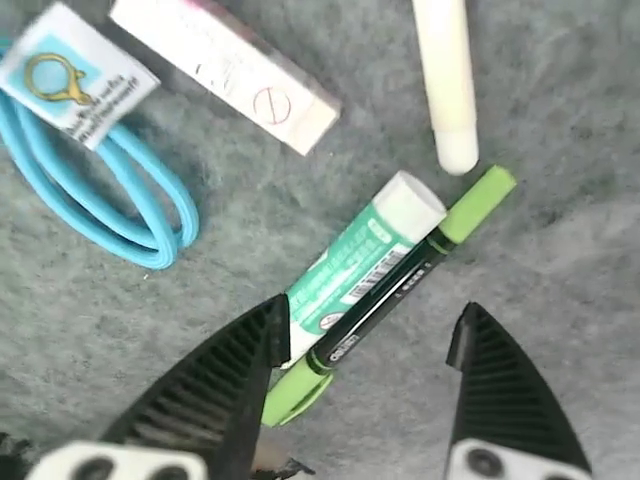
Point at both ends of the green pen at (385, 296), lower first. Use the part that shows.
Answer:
(263, 423) and (507, 171)
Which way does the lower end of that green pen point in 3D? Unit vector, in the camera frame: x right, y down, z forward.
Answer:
x=-0.56, y=0.70, z=0.45
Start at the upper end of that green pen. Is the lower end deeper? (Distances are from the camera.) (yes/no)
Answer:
yes
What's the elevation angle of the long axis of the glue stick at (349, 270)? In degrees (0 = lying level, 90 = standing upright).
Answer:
3°
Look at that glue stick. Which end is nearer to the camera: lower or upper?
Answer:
the upper end
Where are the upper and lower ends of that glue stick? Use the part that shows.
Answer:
(423, 183) and (273, 359)
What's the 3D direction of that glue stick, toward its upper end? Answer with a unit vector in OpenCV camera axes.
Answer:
x=0.57, y=-0.72, z=-0.40
